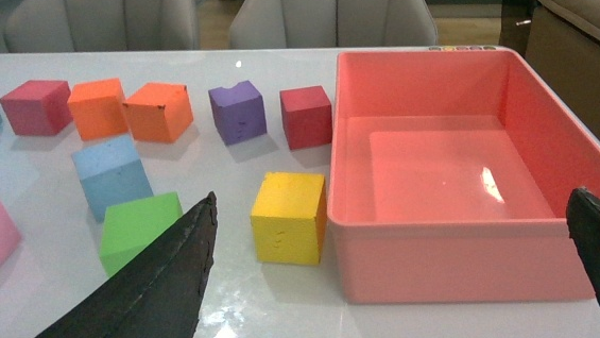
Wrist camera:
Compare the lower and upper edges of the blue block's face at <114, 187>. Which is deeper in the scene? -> The lower edge
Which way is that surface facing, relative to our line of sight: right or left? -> Right
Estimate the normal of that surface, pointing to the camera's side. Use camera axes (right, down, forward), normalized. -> (0.55, 0.51, -0.66)
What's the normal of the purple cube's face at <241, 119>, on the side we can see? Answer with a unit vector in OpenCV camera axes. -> (0.44, 0.56, -0.71)
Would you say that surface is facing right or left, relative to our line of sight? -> Right
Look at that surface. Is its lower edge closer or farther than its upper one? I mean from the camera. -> Farther
